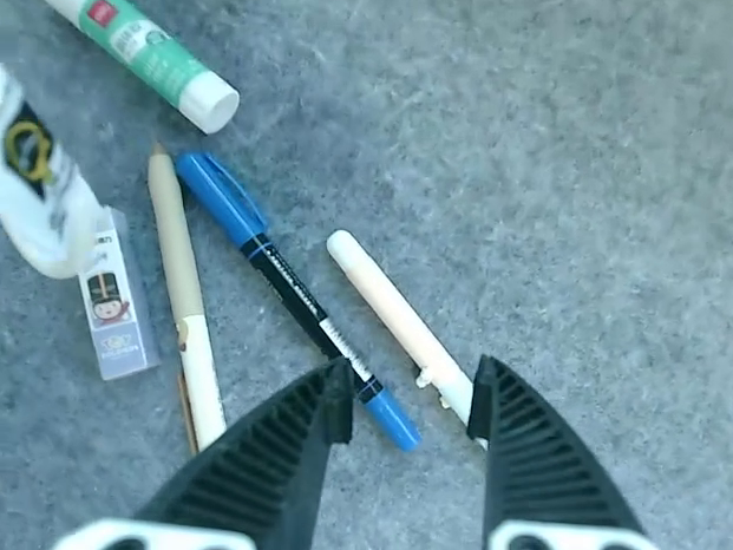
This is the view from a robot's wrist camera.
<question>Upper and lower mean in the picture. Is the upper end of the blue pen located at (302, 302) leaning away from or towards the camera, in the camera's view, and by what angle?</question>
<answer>away by 5°</answer>
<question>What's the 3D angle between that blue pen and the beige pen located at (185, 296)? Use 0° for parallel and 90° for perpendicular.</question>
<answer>26°</answer>
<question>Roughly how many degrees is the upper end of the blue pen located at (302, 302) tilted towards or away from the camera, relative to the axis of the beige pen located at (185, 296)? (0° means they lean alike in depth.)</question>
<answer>0°</answer>
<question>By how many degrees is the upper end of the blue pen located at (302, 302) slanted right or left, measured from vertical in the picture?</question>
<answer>left by 38°</answer>
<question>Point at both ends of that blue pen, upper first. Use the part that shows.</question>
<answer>(185, 153) and (414, 447)</answer>
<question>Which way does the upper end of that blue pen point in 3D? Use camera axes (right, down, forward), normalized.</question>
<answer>[-0.62, -0.79, 0.05]</answer>
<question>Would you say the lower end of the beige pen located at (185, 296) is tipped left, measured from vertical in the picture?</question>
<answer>no</answer>
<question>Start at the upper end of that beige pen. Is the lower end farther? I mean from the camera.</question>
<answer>no</answer>
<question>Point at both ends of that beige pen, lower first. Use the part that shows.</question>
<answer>(213, 446) and (156, 144)</answer>
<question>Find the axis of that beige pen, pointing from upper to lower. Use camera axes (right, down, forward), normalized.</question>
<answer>[0.22, 0.97, -0.10]</answer>
